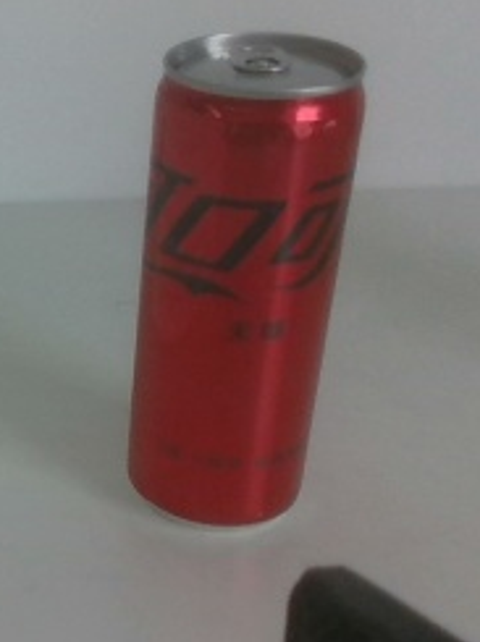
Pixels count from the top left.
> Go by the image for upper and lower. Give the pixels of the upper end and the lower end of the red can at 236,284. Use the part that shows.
265,33 and 209,524
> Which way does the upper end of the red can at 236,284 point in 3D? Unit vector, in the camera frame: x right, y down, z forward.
(0.09, -0.82, -0.56)
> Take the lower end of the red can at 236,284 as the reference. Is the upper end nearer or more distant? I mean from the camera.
nearer
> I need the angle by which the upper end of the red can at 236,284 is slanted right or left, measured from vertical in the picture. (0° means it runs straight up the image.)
right by 7°
